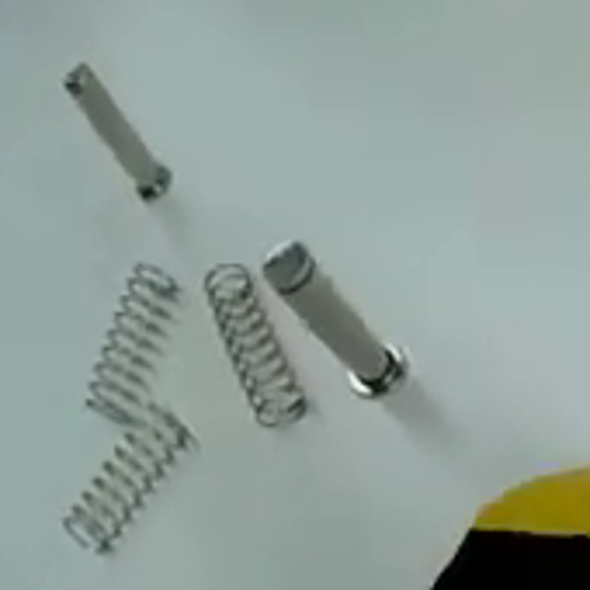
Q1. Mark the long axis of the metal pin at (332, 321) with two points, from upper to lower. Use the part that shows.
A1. (275, 251) and (392, 387)

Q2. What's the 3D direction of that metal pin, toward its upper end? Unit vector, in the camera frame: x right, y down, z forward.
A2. x=-0.43, y=-0.48, z=-0.76

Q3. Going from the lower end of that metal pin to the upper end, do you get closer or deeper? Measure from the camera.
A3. closer

